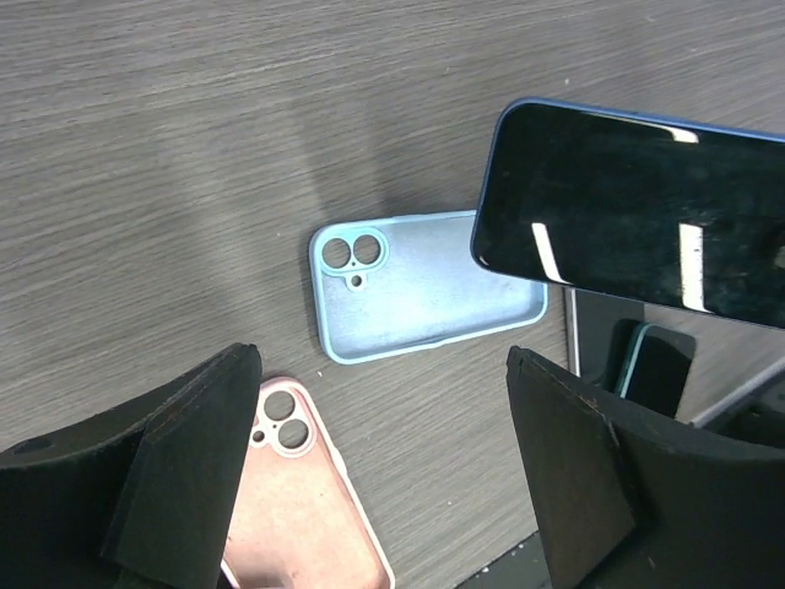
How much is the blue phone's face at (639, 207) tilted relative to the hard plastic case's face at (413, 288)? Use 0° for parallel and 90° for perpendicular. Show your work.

Normal (right, down, forward): x=-0.21, y=0.45, z=-0.87
Other normal: x=0.42, y=0.03, z=-0.91
Result: 45 degrees

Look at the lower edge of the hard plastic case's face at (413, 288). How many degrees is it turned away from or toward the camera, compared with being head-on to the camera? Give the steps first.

Normal (right, down, forward): x=0.42, y=0.03, z=-0.91
Result: 1 degree away

